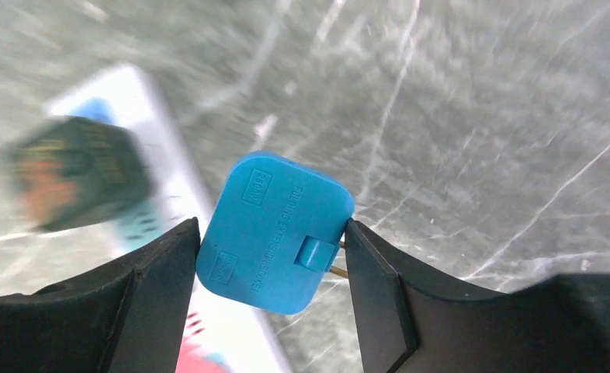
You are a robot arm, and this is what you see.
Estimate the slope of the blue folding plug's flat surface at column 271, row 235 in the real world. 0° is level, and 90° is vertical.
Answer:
12 degrees
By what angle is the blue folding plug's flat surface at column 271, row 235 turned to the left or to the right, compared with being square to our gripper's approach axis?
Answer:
right by 5 degrees
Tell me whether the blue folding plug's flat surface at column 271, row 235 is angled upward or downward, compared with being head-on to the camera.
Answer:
down
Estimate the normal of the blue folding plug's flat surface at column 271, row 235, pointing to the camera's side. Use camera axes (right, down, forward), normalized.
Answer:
x=0.12, y=0.16, z=-0.98
